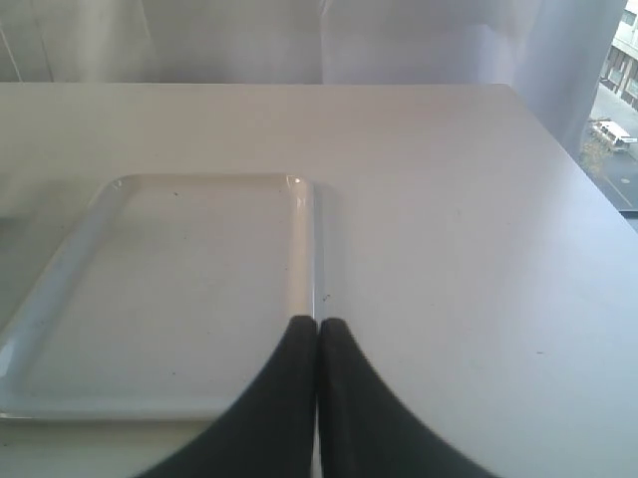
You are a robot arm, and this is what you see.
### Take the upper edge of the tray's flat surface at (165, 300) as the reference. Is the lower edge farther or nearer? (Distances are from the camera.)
Nearer

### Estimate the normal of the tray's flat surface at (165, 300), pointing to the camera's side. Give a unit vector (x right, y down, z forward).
x=0.00, y=-0.78, z=-0.63

